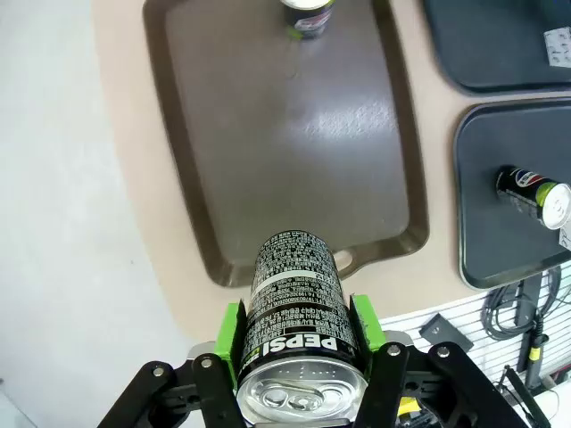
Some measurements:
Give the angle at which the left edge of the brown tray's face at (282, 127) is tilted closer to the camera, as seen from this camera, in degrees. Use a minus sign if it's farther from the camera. -4
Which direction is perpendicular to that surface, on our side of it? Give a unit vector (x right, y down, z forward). [-0.06, 0.30, -0.95]
